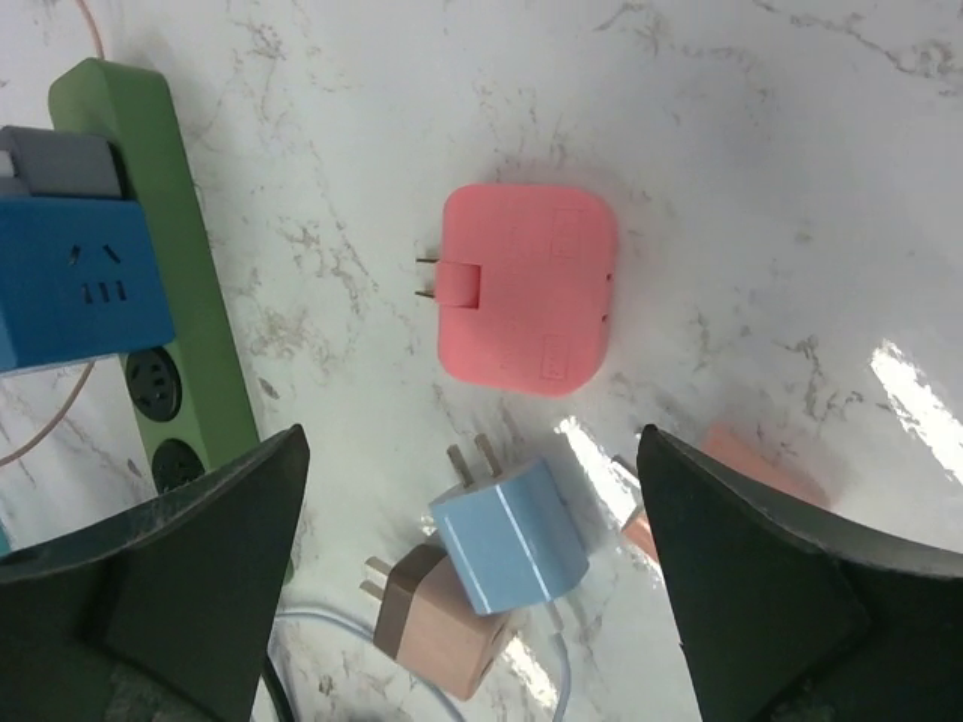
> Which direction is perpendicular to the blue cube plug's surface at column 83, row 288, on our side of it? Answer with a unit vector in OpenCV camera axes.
x=0.87, y=-0.12, z=-0.47
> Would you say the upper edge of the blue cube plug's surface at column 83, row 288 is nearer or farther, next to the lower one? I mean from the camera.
Farther
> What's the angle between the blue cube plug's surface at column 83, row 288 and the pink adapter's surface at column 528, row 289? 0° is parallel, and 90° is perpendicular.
89°
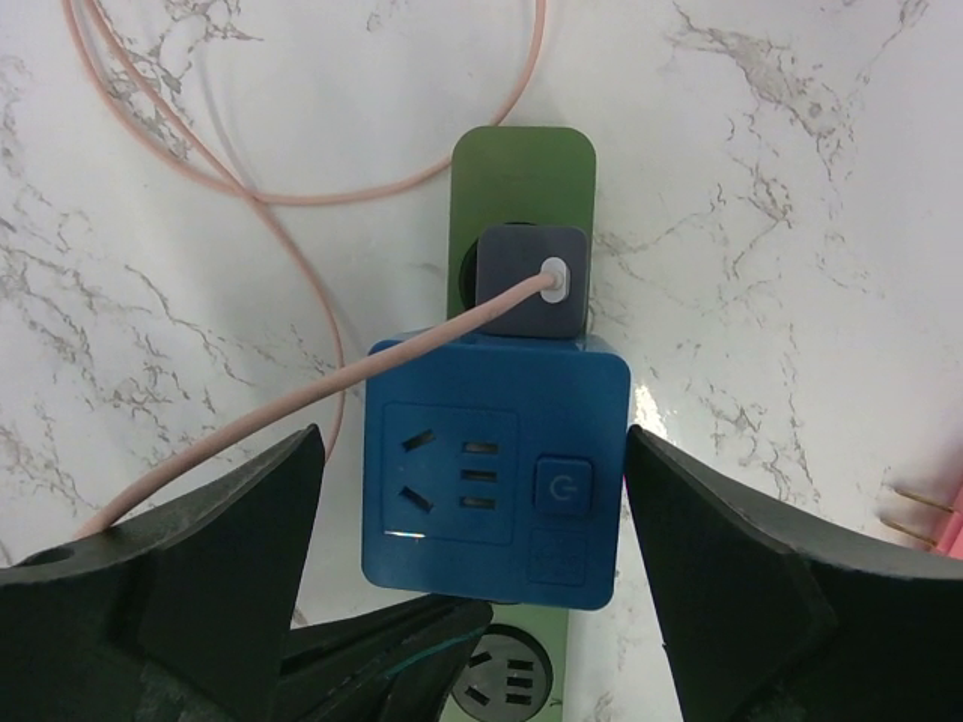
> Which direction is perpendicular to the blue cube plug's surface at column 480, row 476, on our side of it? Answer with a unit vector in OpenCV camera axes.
x=-0.13, y=0.10, z=-0.99
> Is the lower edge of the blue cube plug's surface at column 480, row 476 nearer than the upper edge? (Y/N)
N
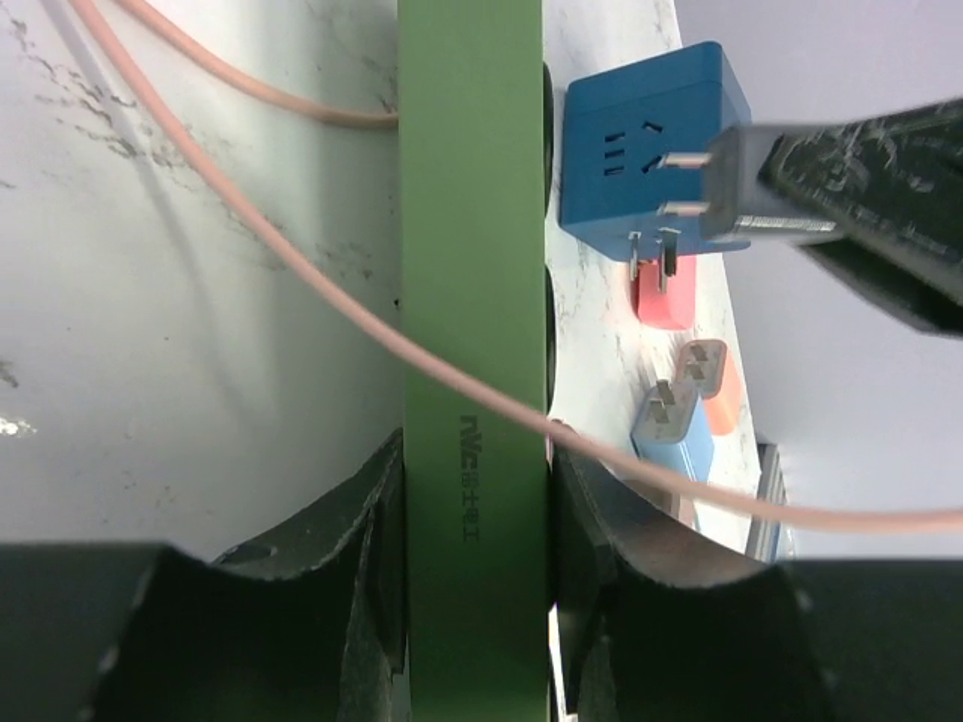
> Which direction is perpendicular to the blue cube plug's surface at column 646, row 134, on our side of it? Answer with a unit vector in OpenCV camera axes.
x=-0.56, y=-0.10, z=-0.83
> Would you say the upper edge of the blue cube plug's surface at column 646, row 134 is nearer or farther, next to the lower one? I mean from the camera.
Farther
